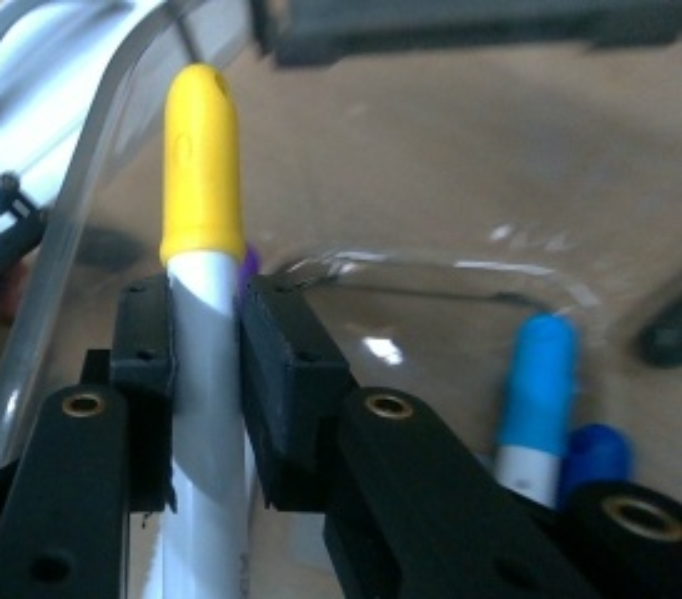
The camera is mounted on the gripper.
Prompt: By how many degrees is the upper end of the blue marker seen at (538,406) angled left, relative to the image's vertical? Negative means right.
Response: -10

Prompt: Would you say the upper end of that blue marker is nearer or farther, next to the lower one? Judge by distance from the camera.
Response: Farther.

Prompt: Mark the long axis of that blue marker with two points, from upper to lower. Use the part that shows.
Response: (554,317) and (522,497)

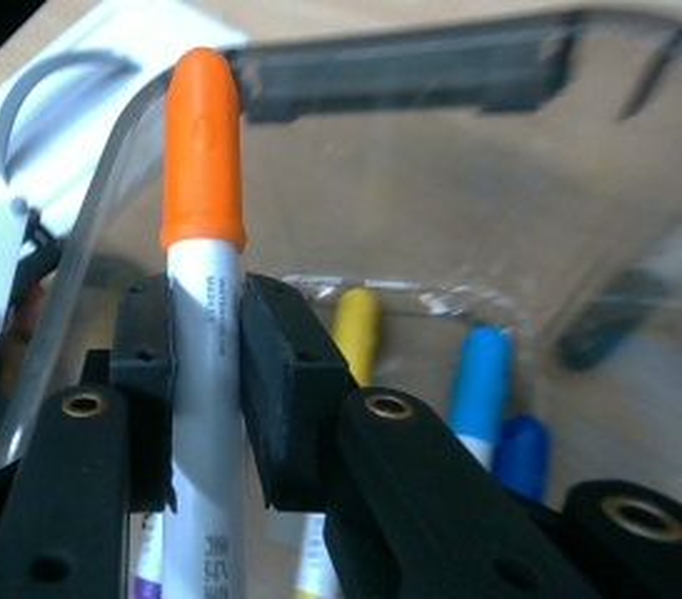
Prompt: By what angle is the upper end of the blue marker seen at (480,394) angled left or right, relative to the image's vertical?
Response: Right by 6°.

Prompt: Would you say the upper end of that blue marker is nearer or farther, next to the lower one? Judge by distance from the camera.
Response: Farther.

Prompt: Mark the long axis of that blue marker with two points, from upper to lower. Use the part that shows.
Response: (487,326) and (473,464)

